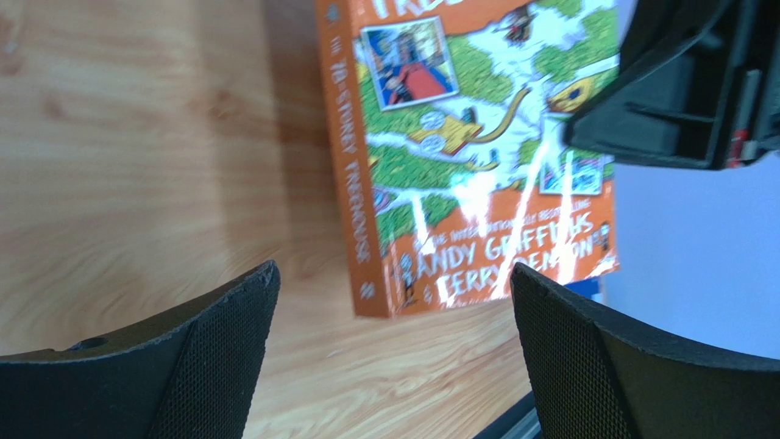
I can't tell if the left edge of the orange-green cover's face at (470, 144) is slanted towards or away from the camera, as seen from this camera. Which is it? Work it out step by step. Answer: Normal (right, down, forward): (0.28, 0.02, -0.96)
Result: Towards the camera.
